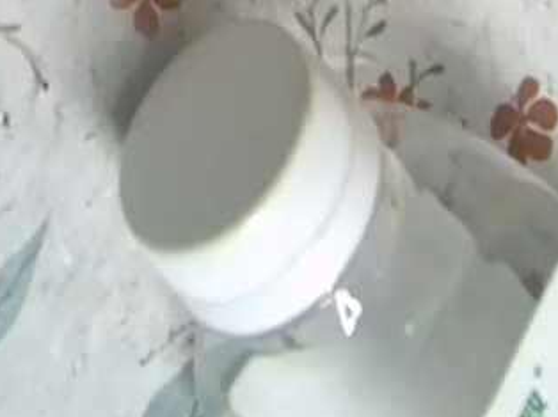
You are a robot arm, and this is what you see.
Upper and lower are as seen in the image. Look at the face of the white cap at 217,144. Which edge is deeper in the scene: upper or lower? The upper edge.
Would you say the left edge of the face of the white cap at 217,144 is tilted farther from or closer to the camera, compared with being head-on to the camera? Farther from the camera.
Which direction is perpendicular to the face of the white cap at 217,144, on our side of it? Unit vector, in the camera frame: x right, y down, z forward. (-0.55, -0.50, -0.66)
